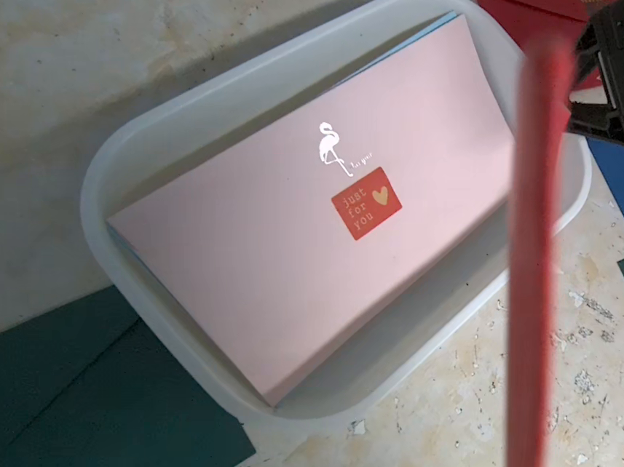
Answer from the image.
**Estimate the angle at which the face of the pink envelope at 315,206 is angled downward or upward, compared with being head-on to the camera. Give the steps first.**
Normal (right, down, forward): [0.28, 0.06, -0.96]
Result: 1 deg downward

